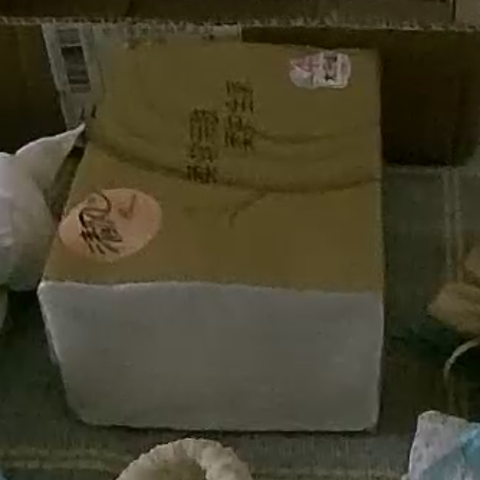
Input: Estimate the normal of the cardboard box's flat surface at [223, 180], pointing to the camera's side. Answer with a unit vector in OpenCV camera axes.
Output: [-0.03, -0.75, -0.66]
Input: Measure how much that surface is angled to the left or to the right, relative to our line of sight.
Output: left by 4°
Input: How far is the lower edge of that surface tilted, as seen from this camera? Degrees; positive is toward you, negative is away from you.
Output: 52
